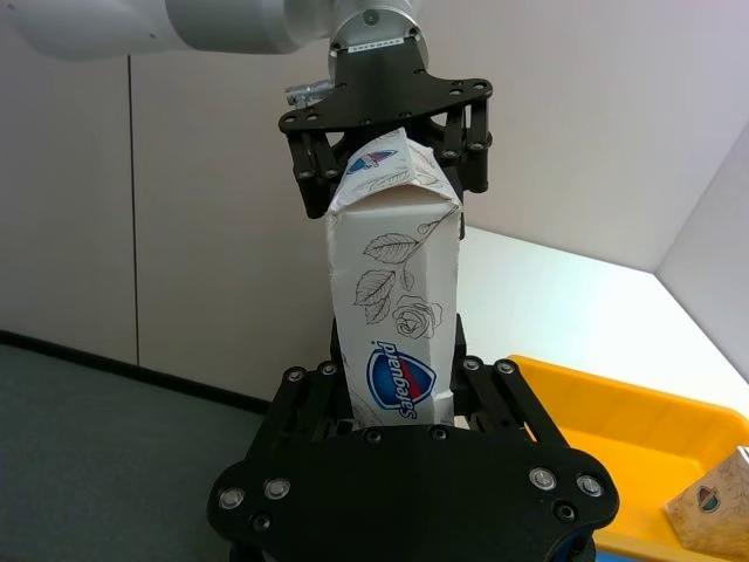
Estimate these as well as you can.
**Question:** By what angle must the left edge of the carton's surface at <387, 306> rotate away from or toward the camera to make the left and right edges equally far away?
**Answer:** turn it 8 degrees toward the camera

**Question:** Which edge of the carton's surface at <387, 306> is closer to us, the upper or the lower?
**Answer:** upper

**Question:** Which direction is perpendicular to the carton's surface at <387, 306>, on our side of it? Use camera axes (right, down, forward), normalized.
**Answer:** x=-0.15, y=0.45, z=-0.88

